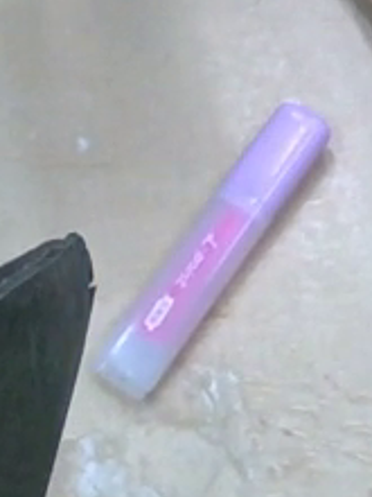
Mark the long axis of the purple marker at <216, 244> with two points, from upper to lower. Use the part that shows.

<310, 110> and <115, 389>

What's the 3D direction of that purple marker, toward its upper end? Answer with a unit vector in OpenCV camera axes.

x=0.57, y=-0.81, z=0.13

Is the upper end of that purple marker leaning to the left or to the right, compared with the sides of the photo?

To the right

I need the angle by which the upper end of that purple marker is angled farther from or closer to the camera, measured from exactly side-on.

9° farther from the camera

